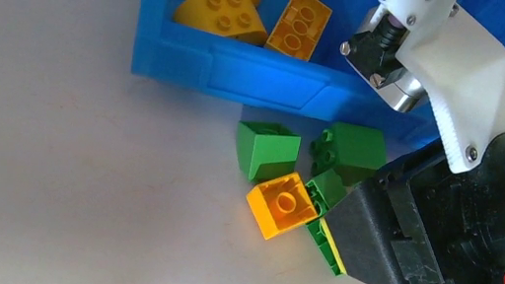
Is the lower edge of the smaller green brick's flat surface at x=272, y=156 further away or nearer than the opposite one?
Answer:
Further away.
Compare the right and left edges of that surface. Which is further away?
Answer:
The right edge.
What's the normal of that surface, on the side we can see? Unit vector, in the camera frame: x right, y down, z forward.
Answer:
x=0.35, y=0.30, z=-0.89
